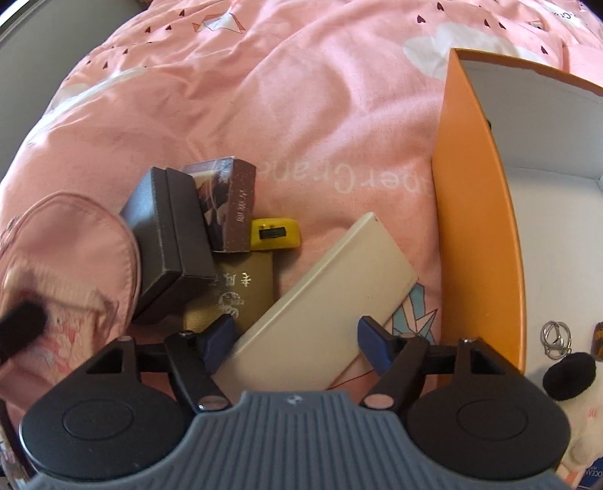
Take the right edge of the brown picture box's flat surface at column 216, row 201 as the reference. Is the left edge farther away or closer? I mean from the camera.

Farther away

